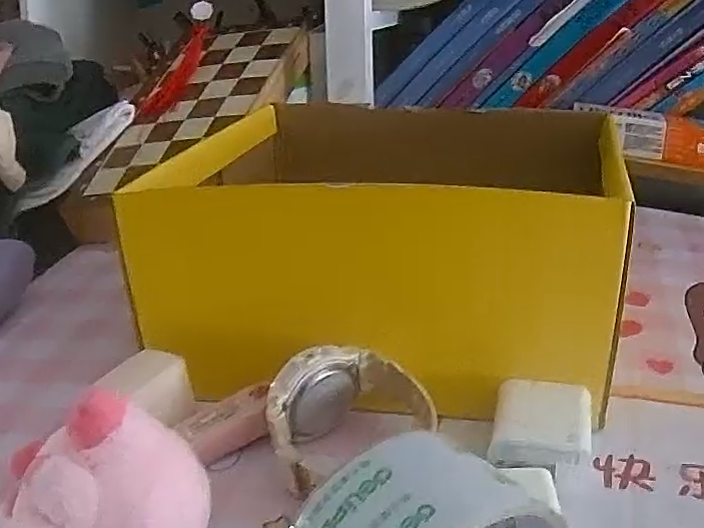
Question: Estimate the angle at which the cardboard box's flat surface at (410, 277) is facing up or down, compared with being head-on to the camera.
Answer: Down by 24 degrees

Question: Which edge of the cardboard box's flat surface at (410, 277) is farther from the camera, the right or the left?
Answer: The left edge

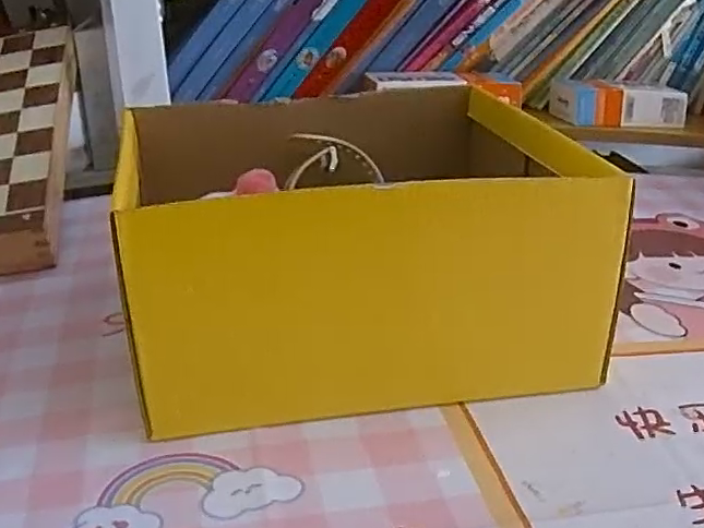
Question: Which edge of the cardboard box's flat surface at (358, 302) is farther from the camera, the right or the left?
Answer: The right edge

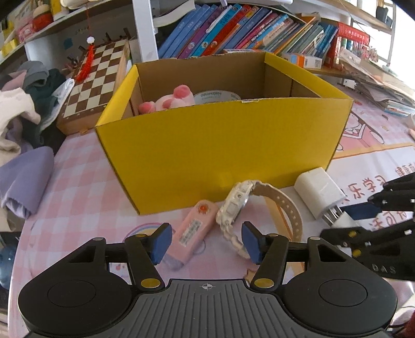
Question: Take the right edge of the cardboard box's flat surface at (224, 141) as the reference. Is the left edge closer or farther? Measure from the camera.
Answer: Closer

